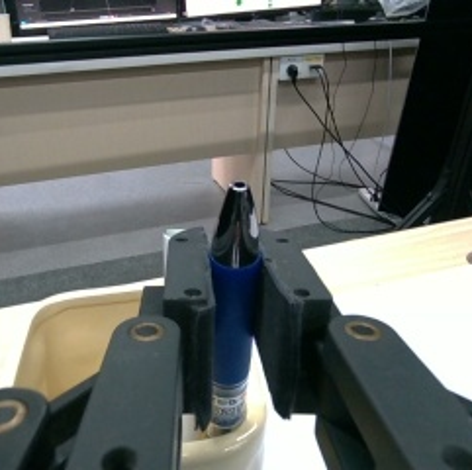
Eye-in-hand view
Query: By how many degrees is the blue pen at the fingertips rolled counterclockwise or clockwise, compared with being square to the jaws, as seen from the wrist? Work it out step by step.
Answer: Ends: upper (241, 183); lower (227, 430)
Axis, lower to upper (right, down, forward): x=0.05, y=-0.98, z=-0.18
Fingers: x=-0.10, y=-0.30, z=0.95
Result: 2 deg CW
